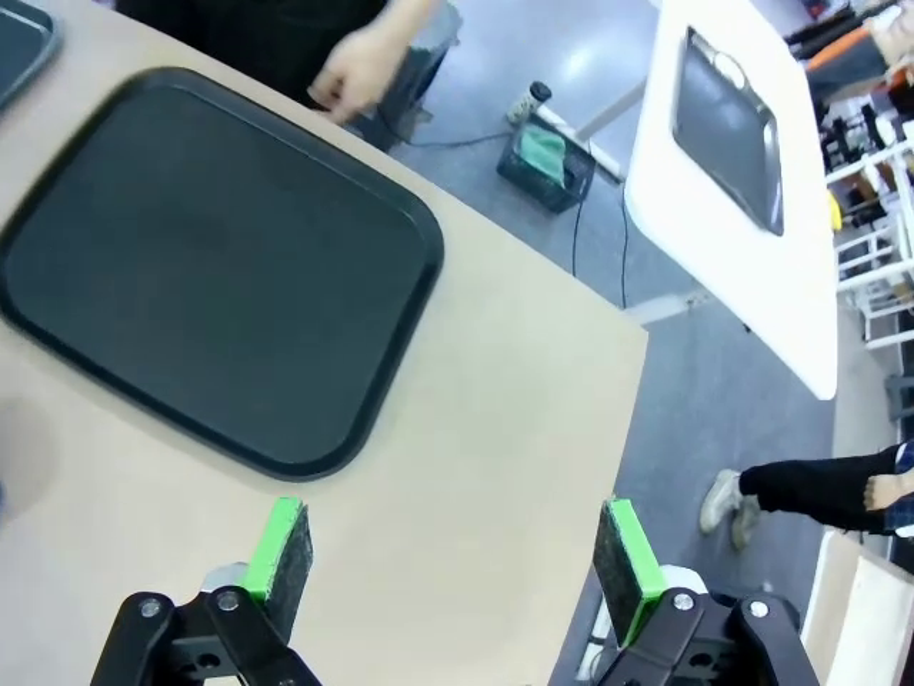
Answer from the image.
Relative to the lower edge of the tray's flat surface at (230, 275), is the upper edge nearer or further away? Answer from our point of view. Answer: further away
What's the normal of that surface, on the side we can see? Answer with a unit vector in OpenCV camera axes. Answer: (0.43, -0.22, -0.87)
